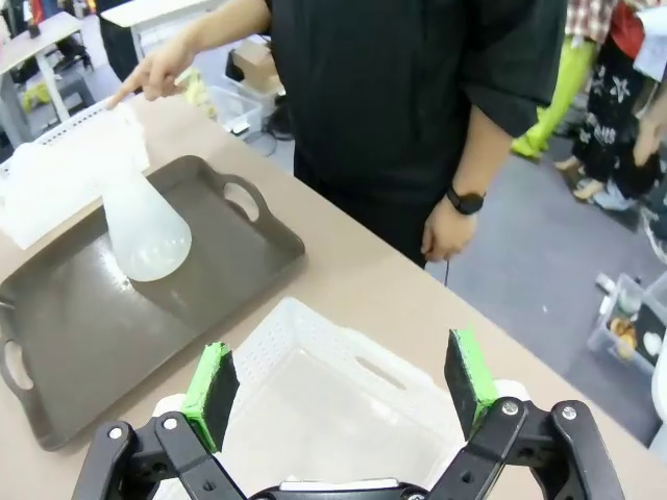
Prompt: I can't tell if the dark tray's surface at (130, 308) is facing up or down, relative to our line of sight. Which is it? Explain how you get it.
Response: Normal (right, down, forward): x=0.01, y=-0.62, z=-0.78
Result: up

